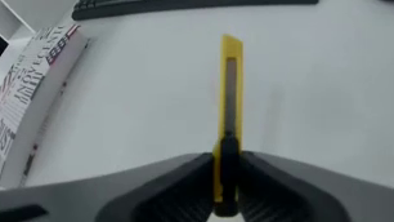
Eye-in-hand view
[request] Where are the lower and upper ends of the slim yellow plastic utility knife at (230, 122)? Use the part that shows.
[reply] (223, 216) and (235, 36)
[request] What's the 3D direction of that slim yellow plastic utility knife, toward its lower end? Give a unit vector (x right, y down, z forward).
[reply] [-0.11, 0.99, -0.08]
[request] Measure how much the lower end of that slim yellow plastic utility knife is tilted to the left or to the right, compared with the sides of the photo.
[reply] left by 4 degrees
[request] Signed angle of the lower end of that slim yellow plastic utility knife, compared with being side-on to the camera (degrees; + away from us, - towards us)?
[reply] -3
